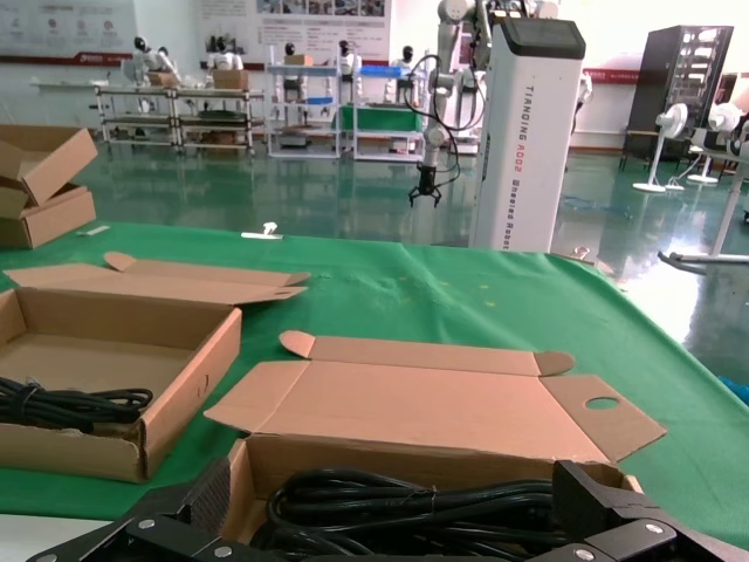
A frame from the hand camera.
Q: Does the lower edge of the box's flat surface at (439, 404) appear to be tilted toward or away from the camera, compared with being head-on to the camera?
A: Toward
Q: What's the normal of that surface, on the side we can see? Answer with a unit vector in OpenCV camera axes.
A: [0.05, -0.99, -0.15]
